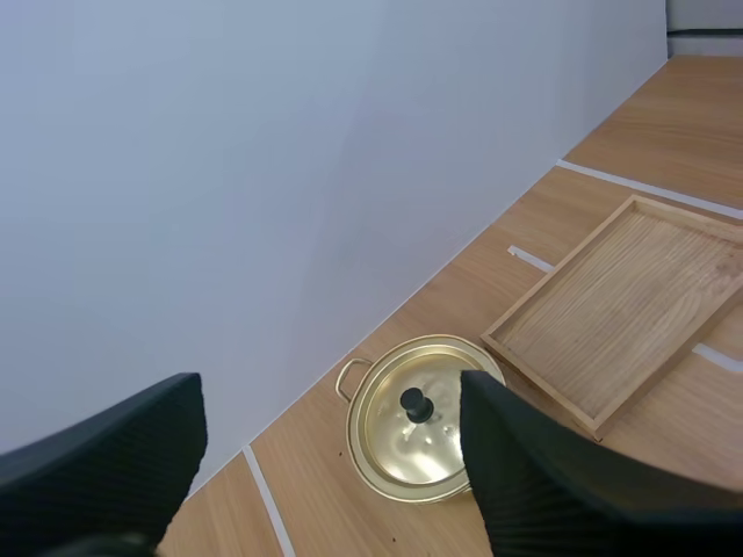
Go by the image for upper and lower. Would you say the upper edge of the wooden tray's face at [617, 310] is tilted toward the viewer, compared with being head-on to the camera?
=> Nope
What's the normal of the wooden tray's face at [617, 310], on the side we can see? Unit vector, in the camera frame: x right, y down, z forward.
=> [-0.47, -0.61, -0.64]
